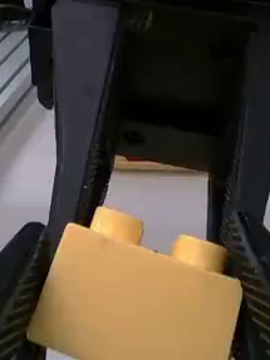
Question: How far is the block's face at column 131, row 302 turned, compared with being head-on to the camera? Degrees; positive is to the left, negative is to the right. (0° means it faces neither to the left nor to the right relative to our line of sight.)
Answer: 3

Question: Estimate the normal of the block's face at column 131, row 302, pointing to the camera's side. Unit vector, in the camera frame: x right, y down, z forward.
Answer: [-0.04, -0.05, -1.00]

